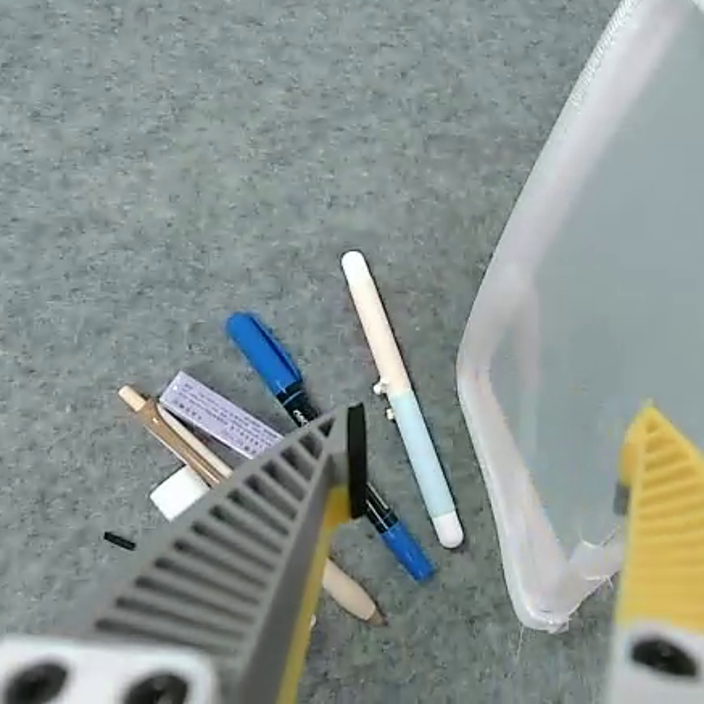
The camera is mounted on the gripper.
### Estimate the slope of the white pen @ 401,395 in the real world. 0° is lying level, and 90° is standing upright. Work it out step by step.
Ends: lower 454,546; upper 350,251
Axis, upper to lower (right, down, forward): [0.32, 0.93, -0.17]
Up: [0.20, -0.27, -0.94]
Result: 2 deg

